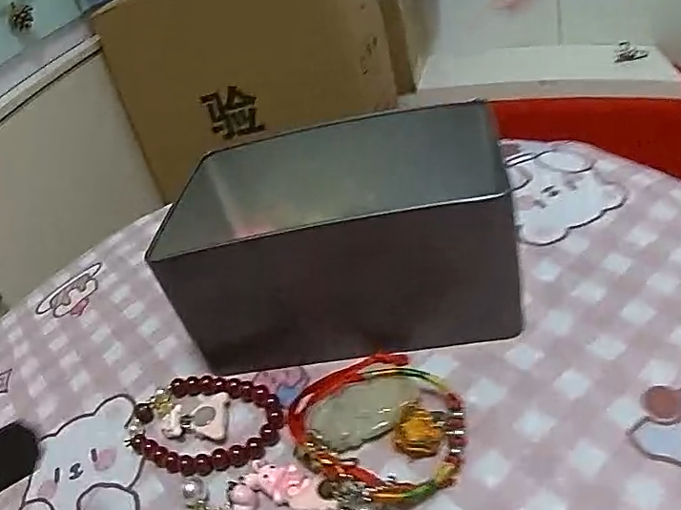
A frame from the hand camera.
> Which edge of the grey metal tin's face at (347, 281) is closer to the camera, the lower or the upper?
the upper edge
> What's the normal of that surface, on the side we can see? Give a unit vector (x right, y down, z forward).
(-0.08, 0.59, -0.80)
